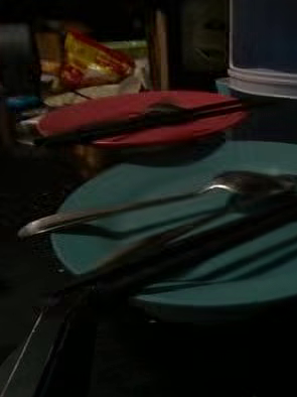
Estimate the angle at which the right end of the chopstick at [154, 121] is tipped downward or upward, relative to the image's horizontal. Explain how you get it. Ends: right [270, 99]; left [35, 144]
Result: upward by 11°
